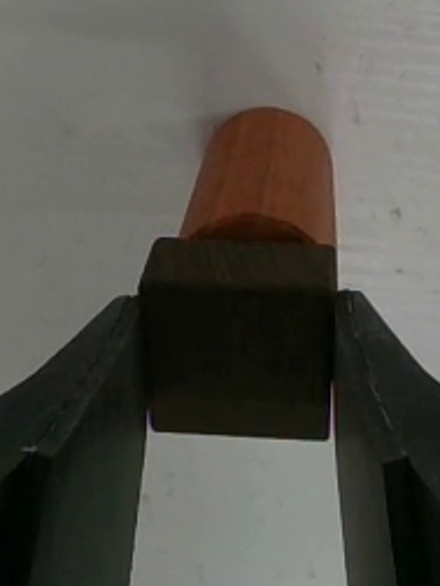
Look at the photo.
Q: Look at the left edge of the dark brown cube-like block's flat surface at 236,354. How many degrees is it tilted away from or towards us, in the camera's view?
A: 5° away from us
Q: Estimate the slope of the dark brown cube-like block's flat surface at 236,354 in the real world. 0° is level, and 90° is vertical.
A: 2°
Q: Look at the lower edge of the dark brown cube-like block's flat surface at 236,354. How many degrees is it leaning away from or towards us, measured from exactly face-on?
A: 32° away from us
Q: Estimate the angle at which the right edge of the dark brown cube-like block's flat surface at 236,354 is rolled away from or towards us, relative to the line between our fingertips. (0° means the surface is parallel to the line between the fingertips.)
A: 2° towards us
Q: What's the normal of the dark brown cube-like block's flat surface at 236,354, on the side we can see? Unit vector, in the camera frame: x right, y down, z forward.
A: x=-0.09, y=0.47, z=-0.88
